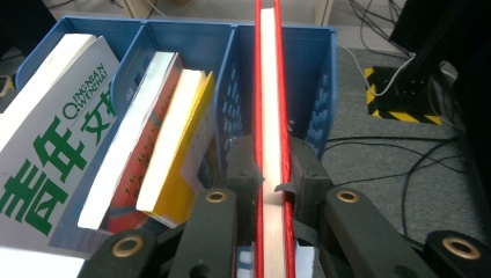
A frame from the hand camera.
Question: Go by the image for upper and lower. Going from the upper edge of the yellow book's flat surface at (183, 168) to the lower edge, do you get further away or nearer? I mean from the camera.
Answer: Further away

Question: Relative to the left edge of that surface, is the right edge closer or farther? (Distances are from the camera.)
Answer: Farther

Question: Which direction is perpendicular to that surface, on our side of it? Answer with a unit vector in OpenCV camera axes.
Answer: [0.96, 0.17, -0.20]

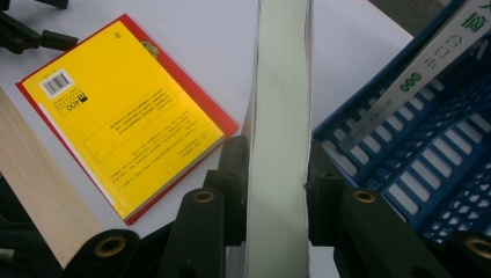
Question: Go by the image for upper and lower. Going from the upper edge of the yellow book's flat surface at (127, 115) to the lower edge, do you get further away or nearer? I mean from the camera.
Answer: Nearer

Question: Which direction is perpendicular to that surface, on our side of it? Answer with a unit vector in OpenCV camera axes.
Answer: [0.03, -0.28, -0.96]

